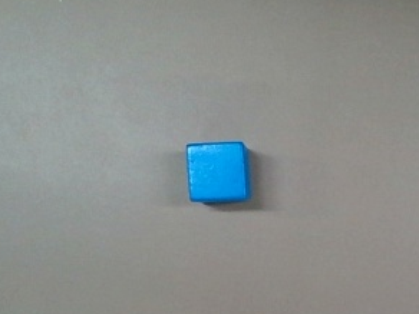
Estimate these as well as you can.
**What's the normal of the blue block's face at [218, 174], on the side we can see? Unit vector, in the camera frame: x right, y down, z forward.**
x=-0.14, y=-0.06, z=-0.99

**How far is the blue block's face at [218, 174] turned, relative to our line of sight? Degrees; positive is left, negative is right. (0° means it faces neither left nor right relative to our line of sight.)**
7

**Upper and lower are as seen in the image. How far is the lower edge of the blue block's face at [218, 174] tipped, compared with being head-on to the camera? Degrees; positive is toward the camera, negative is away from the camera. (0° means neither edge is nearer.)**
2

